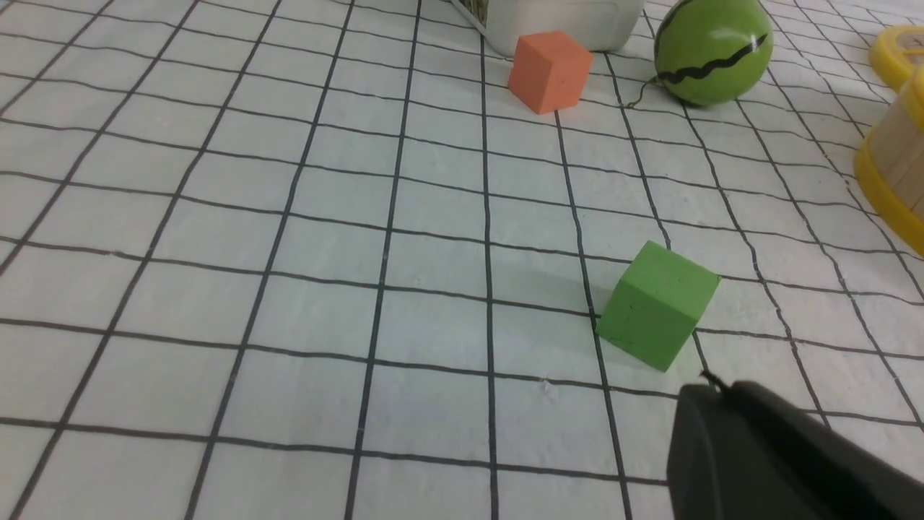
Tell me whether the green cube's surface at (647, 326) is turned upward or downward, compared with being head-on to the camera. down
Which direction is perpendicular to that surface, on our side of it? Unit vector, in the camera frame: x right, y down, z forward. x=-0.52, y=0.49, z=-0.70
